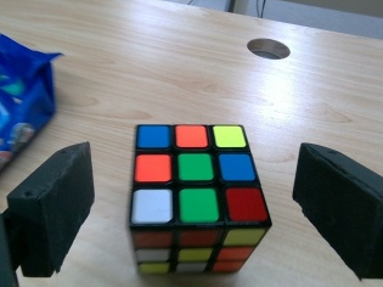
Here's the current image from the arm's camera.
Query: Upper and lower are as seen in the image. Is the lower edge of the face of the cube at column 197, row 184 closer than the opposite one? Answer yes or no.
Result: yes
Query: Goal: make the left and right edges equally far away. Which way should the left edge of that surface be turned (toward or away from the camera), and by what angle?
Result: turn it away from the camera by 7 deg
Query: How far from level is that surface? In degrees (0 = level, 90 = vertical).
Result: 3 deg
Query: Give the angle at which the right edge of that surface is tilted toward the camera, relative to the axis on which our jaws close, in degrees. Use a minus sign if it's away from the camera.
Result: -1
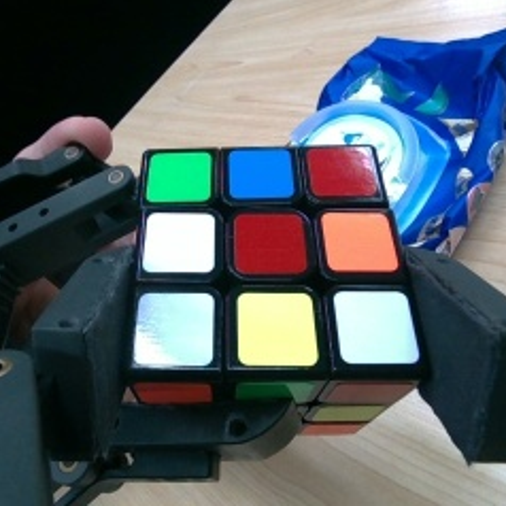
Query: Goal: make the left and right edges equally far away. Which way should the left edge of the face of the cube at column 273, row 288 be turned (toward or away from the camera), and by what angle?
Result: turn it away from the camera by 4 deg
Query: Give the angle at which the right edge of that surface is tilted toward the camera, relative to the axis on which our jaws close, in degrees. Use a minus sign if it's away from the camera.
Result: 1
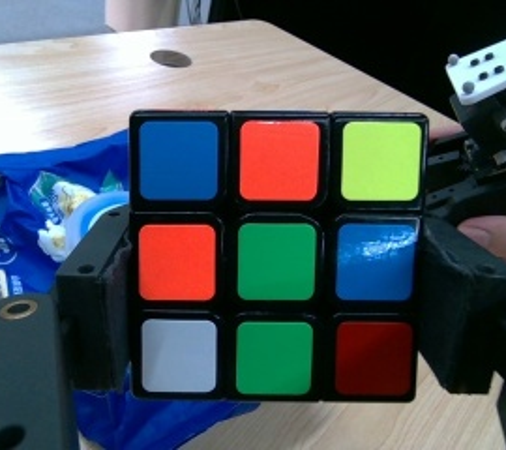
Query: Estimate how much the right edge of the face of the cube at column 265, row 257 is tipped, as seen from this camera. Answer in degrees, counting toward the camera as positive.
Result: -4
